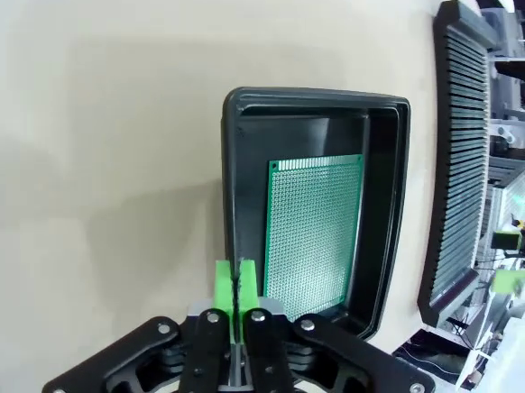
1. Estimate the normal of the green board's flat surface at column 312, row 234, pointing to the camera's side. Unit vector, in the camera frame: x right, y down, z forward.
(0.53, 0.24, -0.82)
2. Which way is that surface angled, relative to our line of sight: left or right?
right
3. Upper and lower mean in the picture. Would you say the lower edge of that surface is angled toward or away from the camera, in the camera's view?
away
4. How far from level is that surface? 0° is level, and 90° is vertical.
3°
